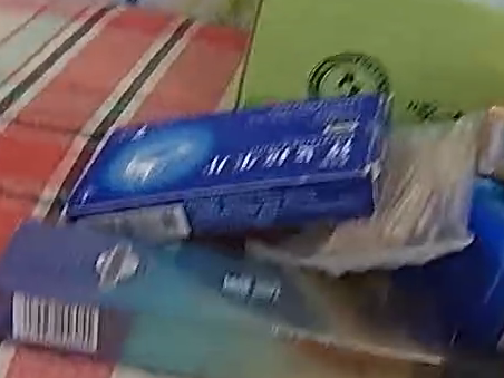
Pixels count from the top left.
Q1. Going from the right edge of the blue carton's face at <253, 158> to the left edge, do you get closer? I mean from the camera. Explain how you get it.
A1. Normal (right, down, forward): [-0.25, -0.81, -0.53]
Result: No.

